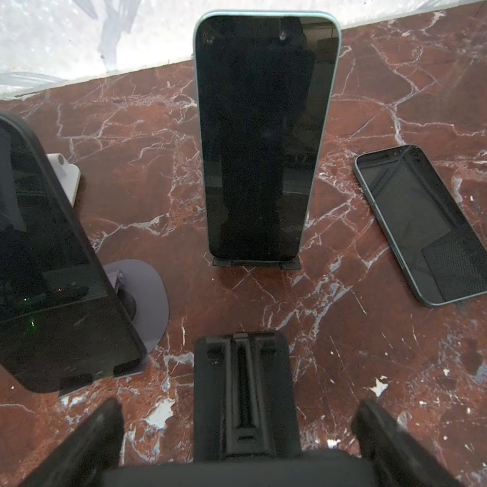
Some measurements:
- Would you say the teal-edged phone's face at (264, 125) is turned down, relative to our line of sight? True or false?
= True.
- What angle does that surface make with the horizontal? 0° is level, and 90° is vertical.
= 68°.
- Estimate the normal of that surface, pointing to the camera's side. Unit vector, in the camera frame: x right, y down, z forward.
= x=-0.03, y=0.65, z=-0.76
